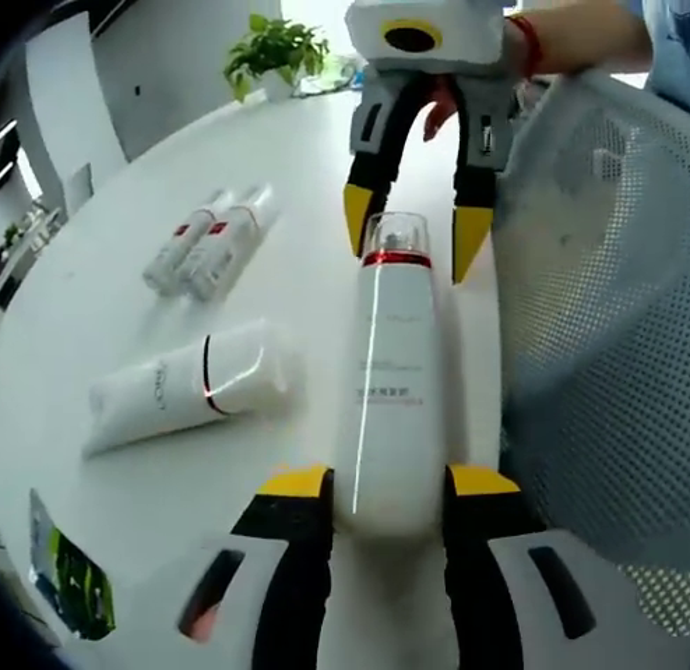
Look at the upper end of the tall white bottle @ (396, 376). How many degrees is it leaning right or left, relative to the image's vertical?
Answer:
Right by 3 degrees
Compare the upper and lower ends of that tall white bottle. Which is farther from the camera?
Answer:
The upper end
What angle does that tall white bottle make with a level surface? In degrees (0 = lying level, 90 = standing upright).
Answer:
2 degrees
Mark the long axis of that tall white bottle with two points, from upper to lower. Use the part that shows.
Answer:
(403, 212) and (385, 539)
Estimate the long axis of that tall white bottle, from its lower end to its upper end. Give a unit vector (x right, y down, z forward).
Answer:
x=0.14, y=-0.84, z=0.52
